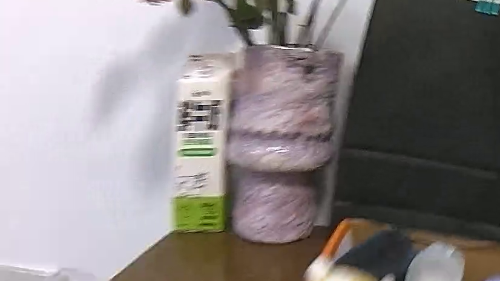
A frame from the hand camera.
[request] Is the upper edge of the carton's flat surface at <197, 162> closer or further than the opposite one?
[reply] Closer.
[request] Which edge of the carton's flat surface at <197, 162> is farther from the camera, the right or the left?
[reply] The left edge.
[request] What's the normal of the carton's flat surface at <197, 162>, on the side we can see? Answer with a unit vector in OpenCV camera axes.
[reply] [-0.21, 0.13, -0.97]
